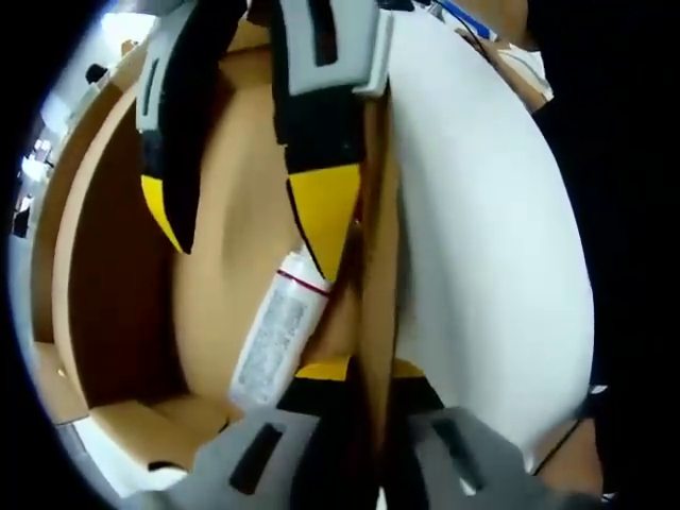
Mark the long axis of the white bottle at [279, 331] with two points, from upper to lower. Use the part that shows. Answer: [313, 250] and [249, 412]
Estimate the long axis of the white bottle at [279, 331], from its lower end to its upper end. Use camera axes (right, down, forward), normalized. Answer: x=0.38, y=-0.89, z=0.23
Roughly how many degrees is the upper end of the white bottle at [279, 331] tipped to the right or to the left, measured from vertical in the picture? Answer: 22° right
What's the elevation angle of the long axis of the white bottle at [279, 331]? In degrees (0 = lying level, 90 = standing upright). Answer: 3°
